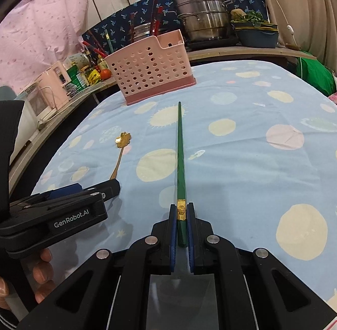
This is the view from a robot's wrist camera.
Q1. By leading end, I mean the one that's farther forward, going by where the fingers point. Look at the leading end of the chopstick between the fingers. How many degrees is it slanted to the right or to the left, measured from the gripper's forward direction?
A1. 2° left

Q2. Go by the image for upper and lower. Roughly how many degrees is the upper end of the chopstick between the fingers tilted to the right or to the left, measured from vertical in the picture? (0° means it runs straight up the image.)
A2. 2° left

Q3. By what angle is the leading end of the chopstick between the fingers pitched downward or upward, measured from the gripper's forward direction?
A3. 32° up

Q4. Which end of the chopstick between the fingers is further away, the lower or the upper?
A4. upper

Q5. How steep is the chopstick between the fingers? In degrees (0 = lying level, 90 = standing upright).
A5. 1°

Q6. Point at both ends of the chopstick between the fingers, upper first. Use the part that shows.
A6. (x=179, y=101) and (x=183, y=247)

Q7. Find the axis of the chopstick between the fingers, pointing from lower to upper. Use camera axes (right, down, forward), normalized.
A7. x=0.04, y=-0.70, z=0.71

